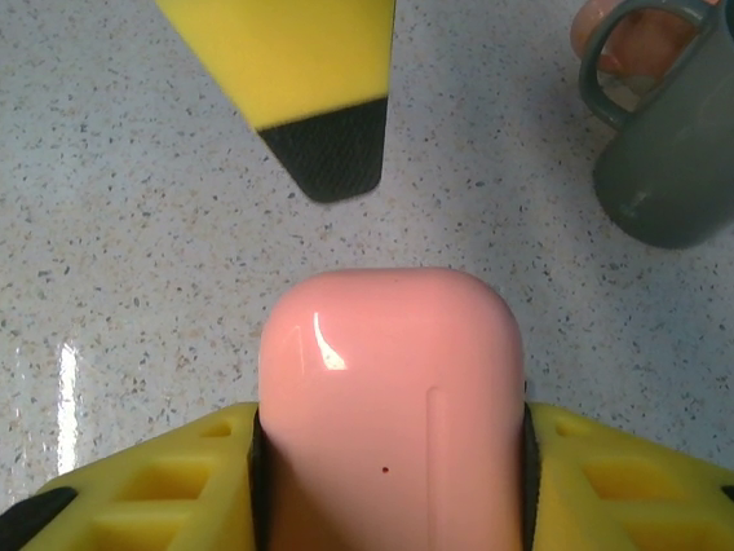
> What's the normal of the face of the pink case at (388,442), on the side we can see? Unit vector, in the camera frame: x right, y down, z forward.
[-0.11, 0.01, -0.99]
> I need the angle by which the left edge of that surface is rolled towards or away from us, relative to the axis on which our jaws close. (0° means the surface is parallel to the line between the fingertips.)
3° away
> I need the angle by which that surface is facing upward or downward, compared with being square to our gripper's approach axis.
29° up
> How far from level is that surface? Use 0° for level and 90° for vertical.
25°
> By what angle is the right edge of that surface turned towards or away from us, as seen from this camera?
4° towards
